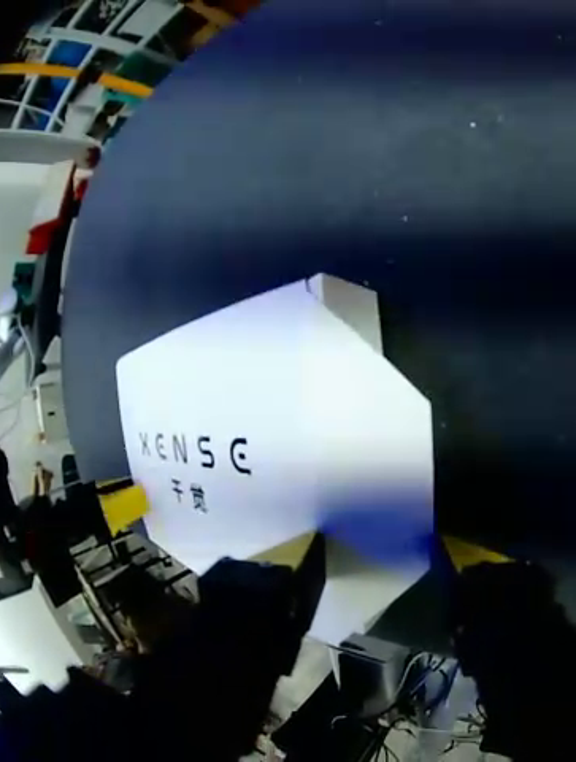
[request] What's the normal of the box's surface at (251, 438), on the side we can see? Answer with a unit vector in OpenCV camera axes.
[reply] x=-0.63, y=0.05, z=-0.77
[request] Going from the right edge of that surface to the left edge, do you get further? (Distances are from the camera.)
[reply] yes
